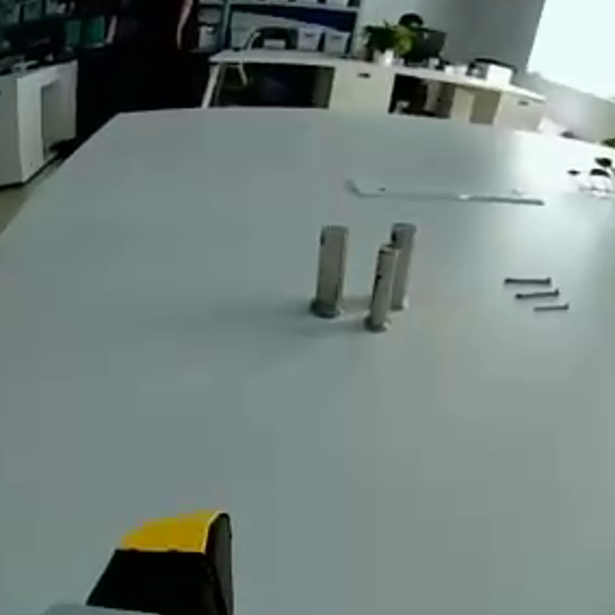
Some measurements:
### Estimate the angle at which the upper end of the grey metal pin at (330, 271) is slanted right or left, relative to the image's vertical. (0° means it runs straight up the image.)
6 degrees right.

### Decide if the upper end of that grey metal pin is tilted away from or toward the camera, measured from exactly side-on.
Toward the camera.

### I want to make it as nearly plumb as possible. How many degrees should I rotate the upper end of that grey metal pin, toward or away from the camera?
Turn it 2 degrees toward the camera.

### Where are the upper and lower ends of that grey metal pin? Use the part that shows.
(335, 225) and (326, 317)

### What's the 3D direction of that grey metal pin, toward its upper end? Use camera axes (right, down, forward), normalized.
(0.05, -0.84, -0.53)

